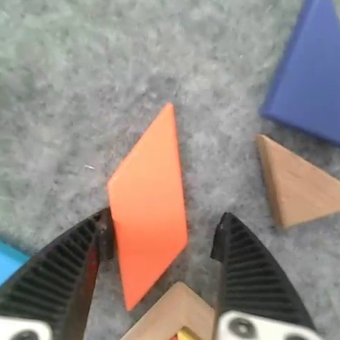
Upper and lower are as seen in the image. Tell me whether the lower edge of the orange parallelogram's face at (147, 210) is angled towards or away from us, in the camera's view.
Away
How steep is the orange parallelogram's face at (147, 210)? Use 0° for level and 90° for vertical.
2 deg
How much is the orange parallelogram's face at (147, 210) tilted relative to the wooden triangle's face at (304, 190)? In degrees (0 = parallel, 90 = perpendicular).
2 deg
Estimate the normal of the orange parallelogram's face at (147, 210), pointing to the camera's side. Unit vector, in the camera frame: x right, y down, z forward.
[0.16, 0.13, -0.98]
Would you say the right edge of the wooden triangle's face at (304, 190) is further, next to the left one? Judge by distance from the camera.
Yes
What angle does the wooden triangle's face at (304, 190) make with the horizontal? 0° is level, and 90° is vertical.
3 deg
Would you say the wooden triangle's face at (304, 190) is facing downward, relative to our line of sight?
Yes
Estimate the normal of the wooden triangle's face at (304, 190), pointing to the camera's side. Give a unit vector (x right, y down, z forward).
[0.14, 0.13, -0.98]
